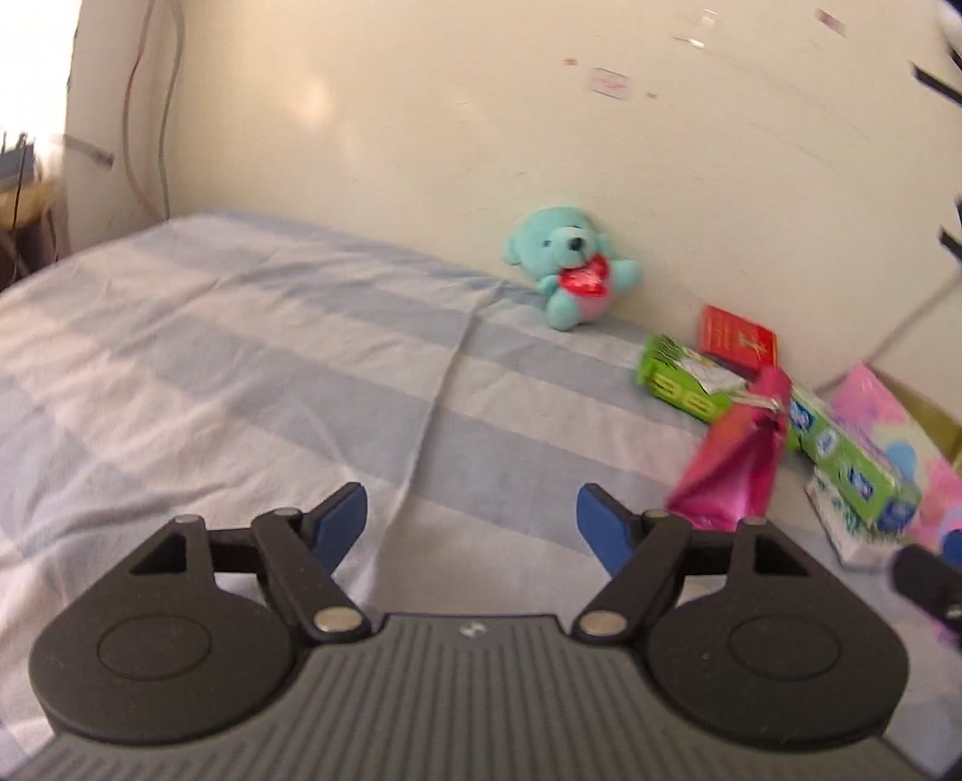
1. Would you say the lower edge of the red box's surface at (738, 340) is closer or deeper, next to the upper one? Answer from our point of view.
Closer
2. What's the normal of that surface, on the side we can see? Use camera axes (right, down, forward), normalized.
x=0.03, y=-0.39, z=-0.92
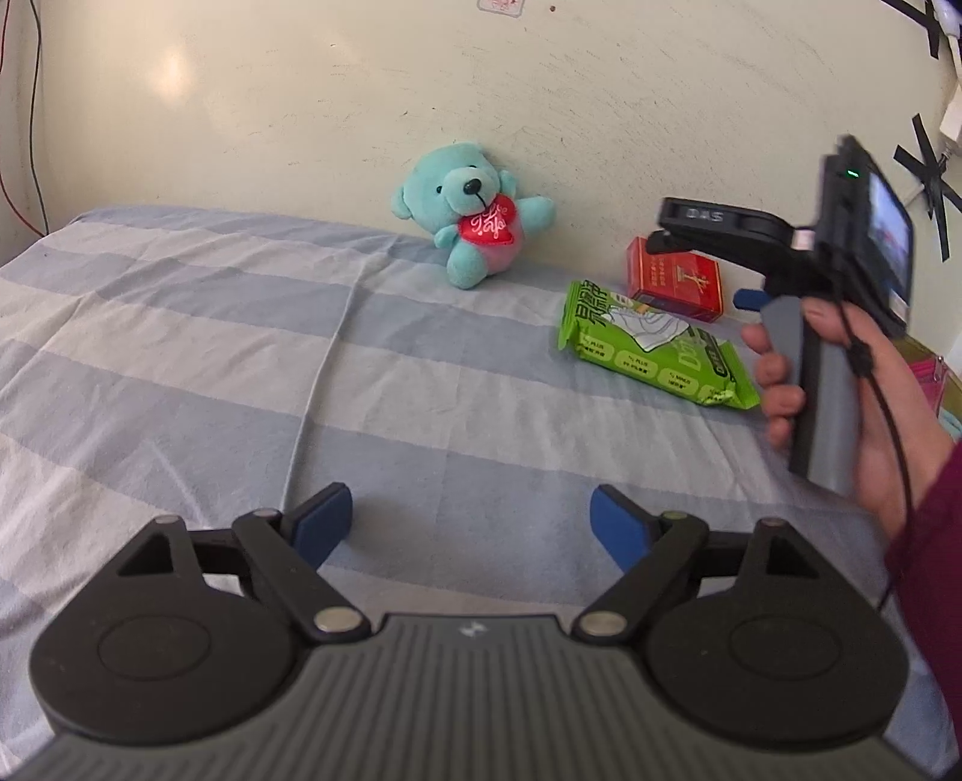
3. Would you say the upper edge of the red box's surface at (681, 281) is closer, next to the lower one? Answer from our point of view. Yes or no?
No
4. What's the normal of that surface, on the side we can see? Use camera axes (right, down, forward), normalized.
x=0.11, y=-0.26, z=-0.96
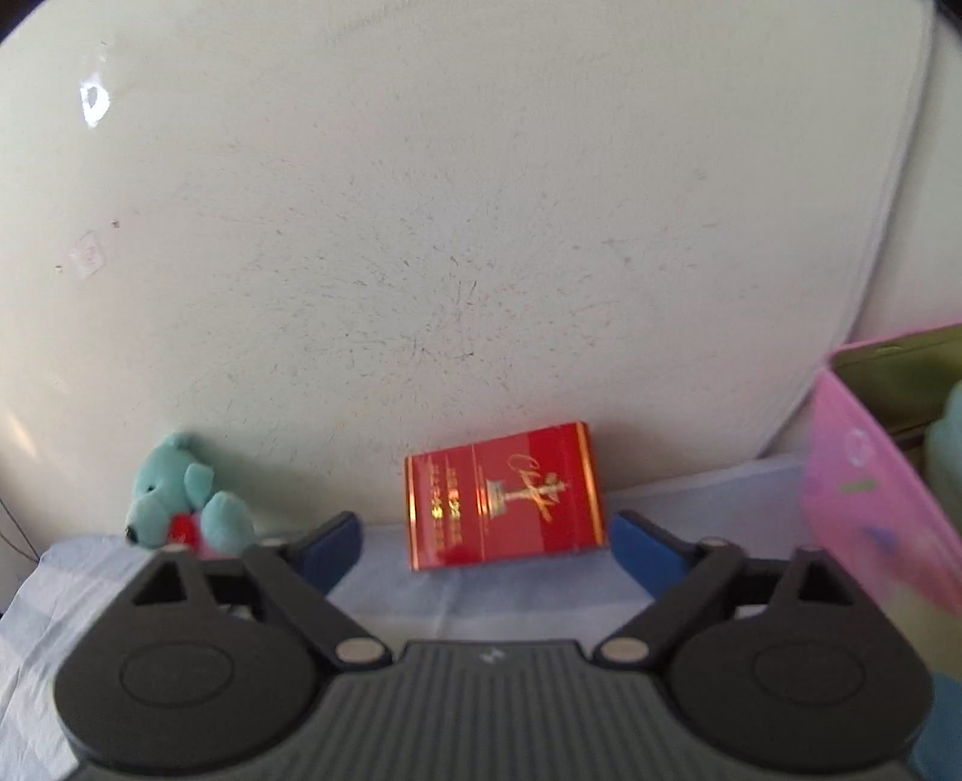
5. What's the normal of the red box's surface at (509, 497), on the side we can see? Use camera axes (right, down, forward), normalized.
x=-0.34, y=-0.45, z=-0.82
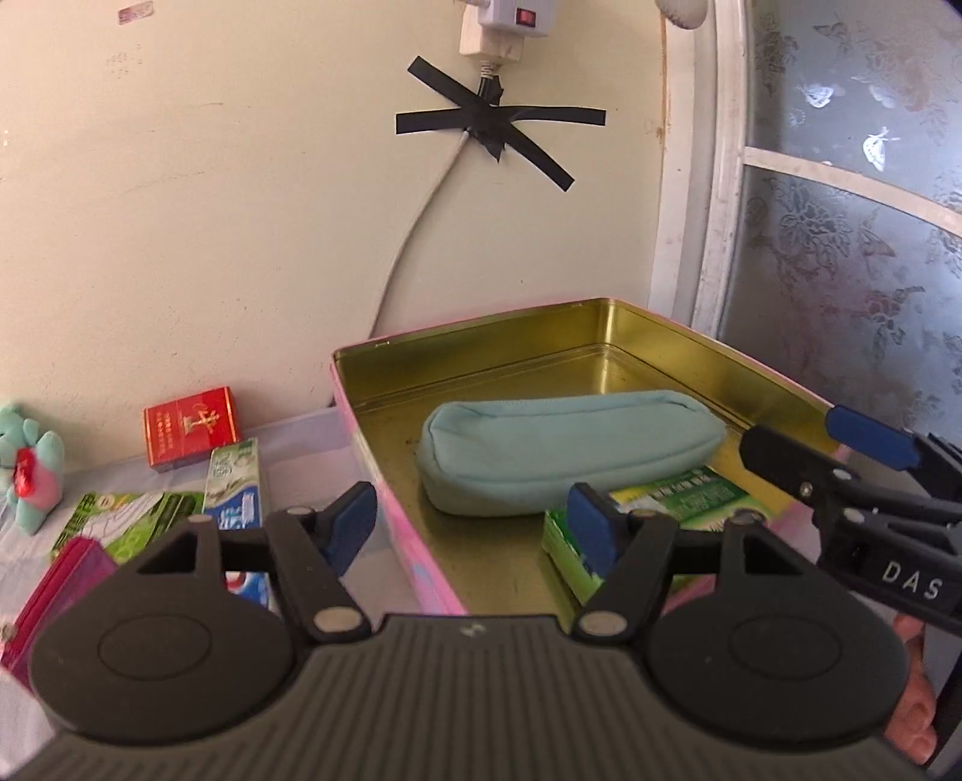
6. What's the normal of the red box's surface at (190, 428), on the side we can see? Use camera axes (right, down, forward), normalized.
x=0.25, y=-0.46, z=-0.85
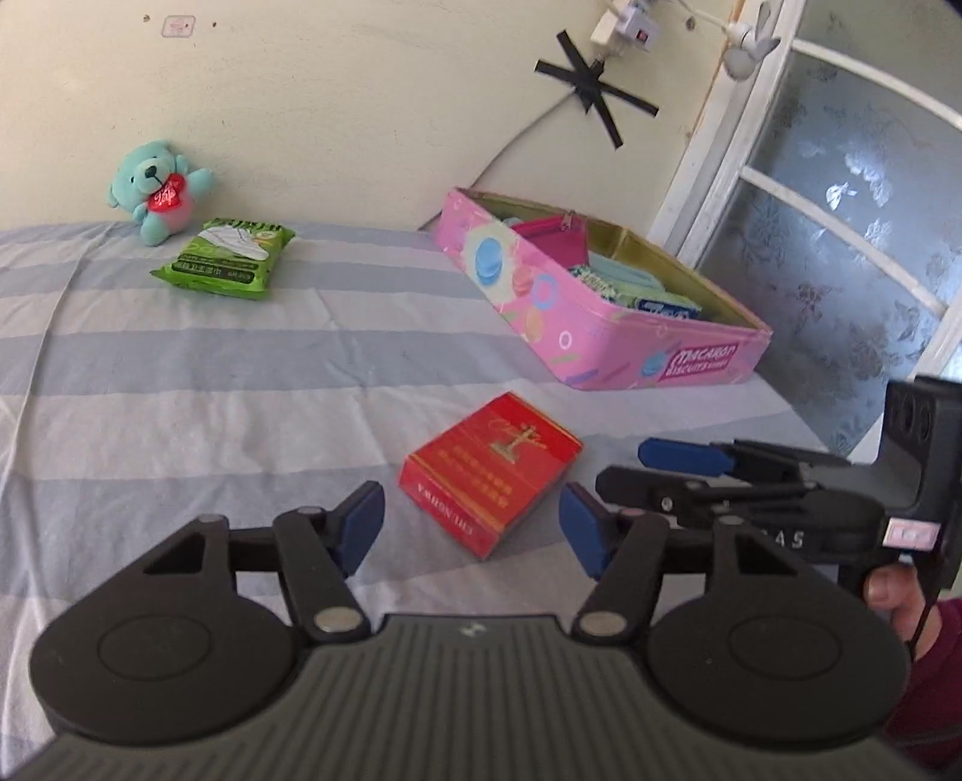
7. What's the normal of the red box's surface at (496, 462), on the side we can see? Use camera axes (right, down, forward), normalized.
x=0.33, y=-0.74, z=-0.58
